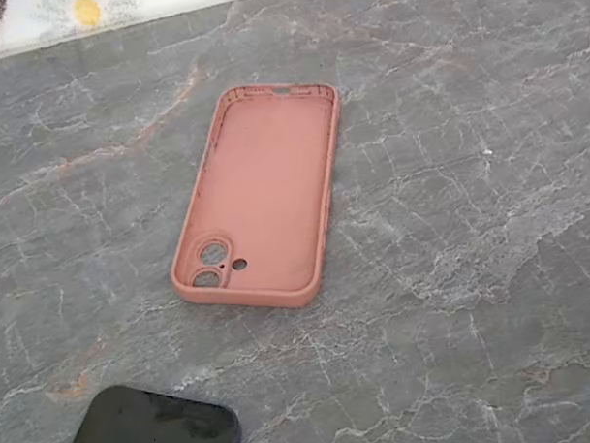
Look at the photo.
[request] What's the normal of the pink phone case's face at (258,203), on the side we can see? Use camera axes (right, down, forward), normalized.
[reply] [-0.16, -0.66, -0.73]
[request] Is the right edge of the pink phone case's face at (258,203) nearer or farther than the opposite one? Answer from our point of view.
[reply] nearer
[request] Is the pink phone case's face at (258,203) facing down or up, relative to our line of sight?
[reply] up
